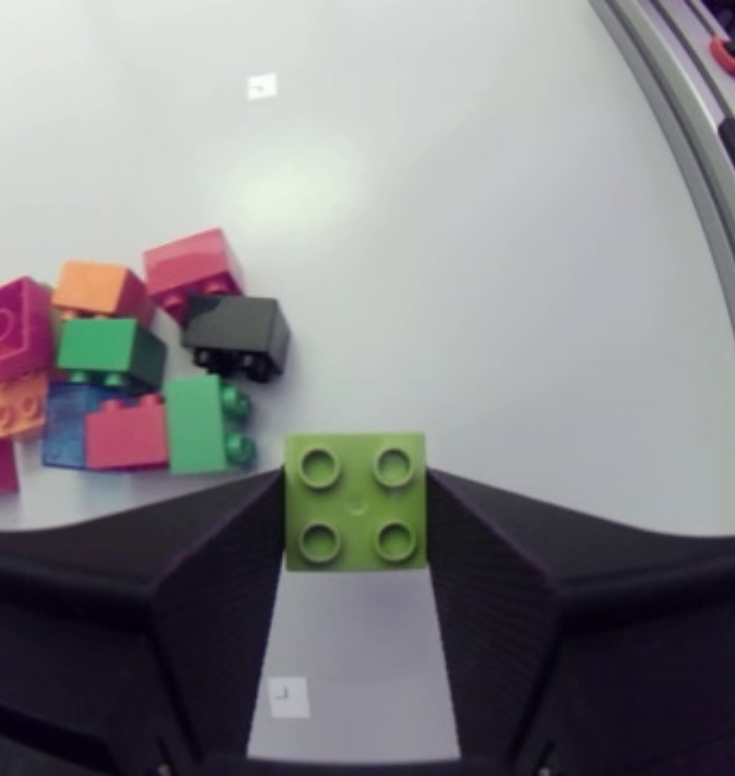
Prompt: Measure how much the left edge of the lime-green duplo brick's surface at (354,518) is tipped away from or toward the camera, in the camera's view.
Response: 0 deg

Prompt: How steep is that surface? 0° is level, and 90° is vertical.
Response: 4 deg

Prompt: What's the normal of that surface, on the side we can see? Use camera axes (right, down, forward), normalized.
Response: (0.02, -0.14, -0.99)

